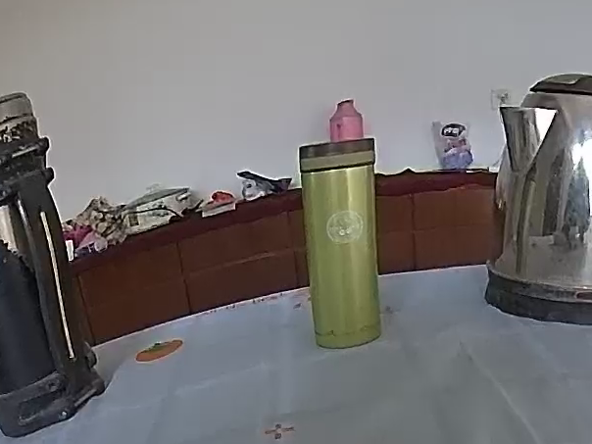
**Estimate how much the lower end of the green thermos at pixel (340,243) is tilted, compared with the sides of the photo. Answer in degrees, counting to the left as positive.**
-3

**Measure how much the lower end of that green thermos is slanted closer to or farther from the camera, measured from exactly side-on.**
Farther from the camera by 11°

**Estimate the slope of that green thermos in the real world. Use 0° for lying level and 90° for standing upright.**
89°

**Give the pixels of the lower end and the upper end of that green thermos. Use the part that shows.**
(348,348) and (336,139)

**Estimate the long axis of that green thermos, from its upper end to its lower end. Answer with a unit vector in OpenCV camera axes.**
(0.12, 0.98, 0.14)

